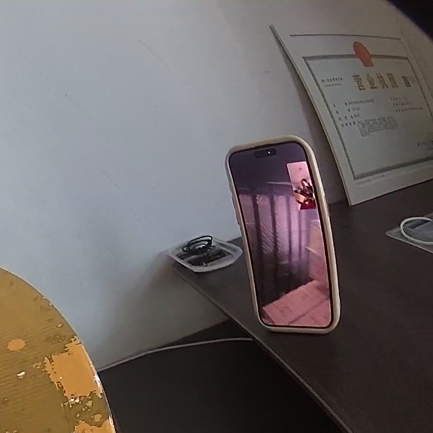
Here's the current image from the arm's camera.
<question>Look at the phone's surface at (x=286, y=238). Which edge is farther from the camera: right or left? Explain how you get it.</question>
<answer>Normal (right, down, forward): (-0.42, 0.14, -0.90)
Result: The left edge</answer>
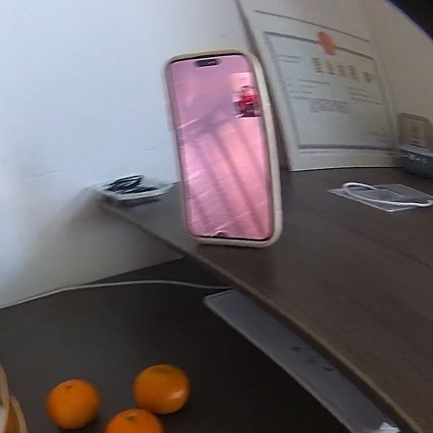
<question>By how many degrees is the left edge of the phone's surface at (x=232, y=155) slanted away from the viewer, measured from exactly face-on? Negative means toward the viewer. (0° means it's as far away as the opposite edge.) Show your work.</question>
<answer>Normal (right, down, forward): (-0.26, 0.07, -0.96)
Result: 12</answer>
